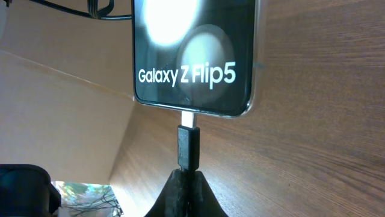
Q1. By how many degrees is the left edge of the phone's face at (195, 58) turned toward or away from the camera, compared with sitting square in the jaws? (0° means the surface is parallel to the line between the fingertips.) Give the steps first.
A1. Normal (right, down, forward): [-0.64, 0.07, -0.77]
Line between the fingertips: [1.00, 0.01, 0.00]
Result: 40° away

